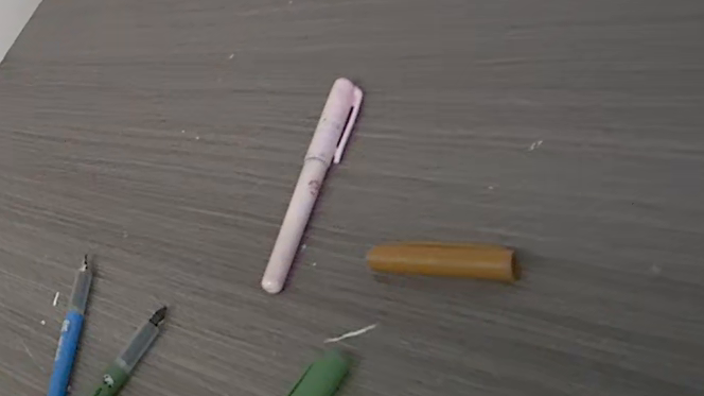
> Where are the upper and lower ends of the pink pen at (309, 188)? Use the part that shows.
(353, 80) and (267, 292)
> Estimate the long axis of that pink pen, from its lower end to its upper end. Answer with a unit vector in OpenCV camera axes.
[0.30, -0.81, 0.50]
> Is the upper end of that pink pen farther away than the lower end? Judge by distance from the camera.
Yes.
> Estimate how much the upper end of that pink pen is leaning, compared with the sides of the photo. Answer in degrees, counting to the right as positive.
22
